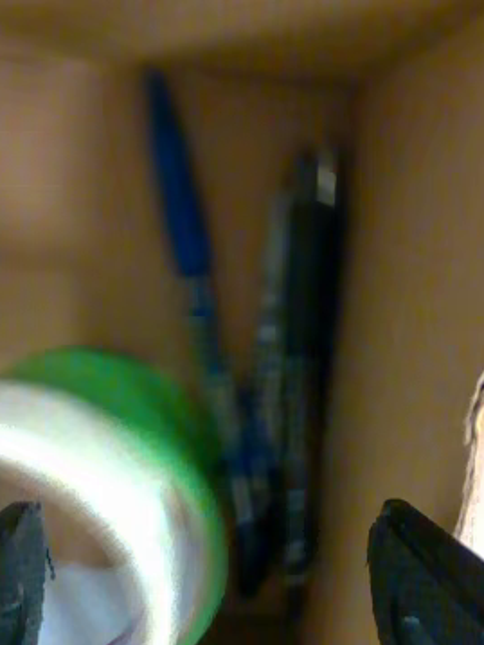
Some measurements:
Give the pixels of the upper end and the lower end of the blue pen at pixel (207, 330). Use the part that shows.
(150, 74) and (265, 587)
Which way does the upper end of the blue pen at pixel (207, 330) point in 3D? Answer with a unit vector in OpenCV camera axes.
[-0.20, -0.96, -0.17]
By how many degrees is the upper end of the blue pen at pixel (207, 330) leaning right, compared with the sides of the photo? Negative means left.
-13
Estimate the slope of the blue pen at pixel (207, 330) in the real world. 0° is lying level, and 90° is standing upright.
5 degrees
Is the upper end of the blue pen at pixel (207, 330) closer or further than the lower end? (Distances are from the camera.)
closer
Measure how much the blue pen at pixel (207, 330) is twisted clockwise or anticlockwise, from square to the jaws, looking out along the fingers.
13 degrees anticlockwise
